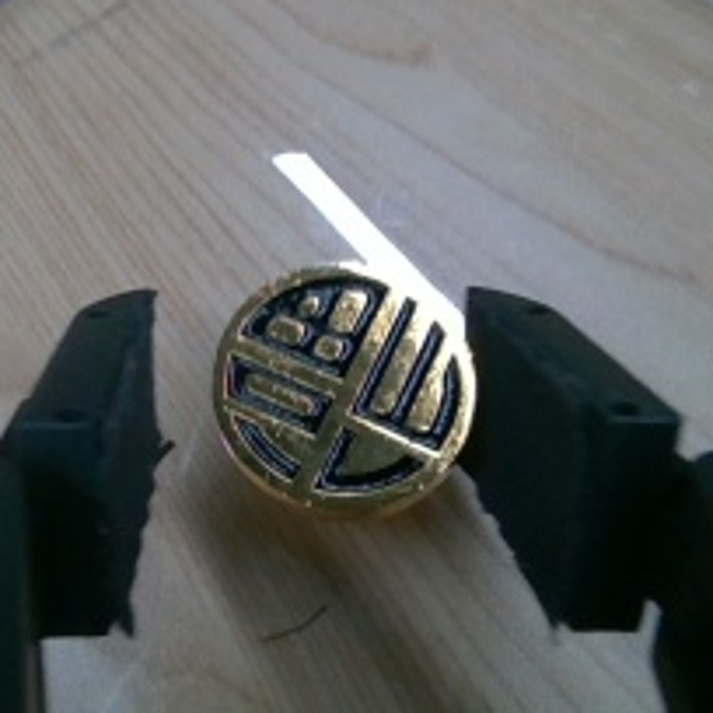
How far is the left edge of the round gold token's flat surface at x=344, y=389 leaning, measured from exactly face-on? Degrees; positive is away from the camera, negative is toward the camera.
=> -3
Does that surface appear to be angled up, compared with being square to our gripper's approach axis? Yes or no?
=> yes
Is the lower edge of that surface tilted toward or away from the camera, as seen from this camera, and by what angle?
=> toward the camera by 18°
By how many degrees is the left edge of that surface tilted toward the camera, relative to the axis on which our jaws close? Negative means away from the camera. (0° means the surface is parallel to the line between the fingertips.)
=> -5
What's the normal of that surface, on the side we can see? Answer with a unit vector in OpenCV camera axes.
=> (0.06, -0.35, -0.93)
